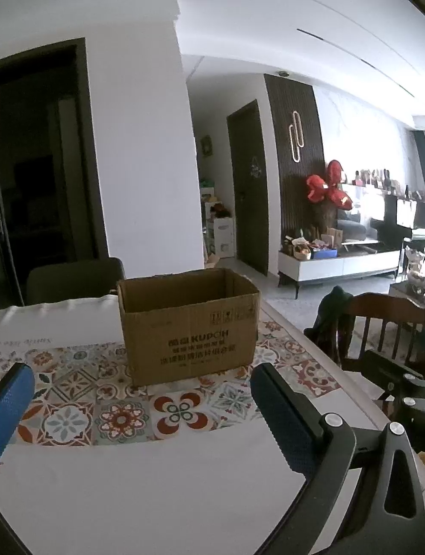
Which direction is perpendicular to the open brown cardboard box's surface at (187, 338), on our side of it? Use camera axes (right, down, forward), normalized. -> x=0.35, y=0.34, z=-0.87
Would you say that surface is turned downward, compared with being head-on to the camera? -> Yes
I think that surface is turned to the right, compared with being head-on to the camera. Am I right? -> Yes
